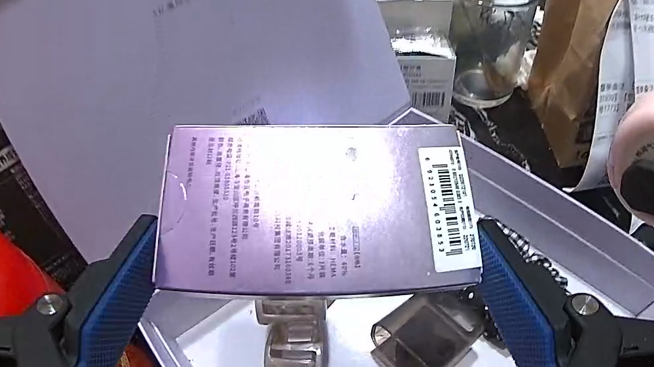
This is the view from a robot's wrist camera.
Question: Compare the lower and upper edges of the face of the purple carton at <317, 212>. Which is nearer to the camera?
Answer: lower

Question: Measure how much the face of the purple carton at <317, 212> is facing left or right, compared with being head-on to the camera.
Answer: right by 1 deg

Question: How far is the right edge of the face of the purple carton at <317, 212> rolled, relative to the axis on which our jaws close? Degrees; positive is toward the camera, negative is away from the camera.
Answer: 0

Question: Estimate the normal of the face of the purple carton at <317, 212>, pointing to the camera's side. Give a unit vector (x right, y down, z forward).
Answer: x=0.05, y=-0.34, z=-0.94

